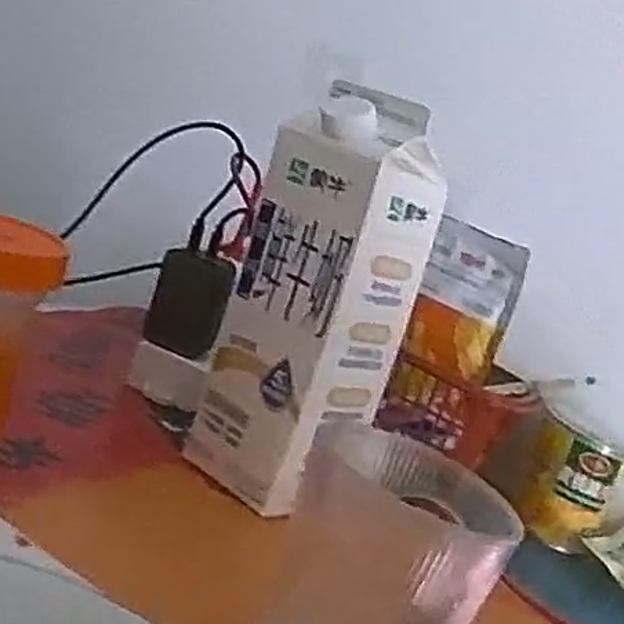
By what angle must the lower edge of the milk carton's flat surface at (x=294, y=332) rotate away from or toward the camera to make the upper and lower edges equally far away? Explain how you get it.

Normal (right, down, forward): [-0.59, -0.07, -0.80]
Result: Turn it away from the camera by 4 degrees.

